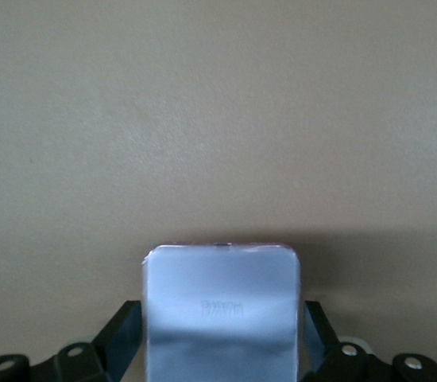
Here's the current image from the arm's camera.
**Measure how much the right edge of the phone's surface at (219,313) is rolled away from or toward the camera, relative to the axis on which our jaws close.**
Away by 1 degree.

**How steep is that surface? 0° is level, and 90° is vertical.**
1 degree.

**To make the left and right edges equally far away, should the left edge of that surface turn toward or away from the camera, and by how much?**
Turn it toward the camera by 3 degrees.

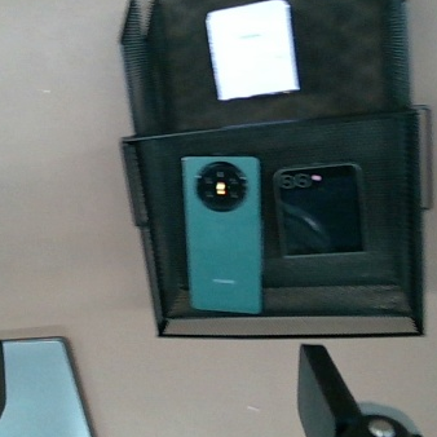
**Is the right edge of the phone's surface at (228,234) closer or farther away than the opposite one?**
Closer.

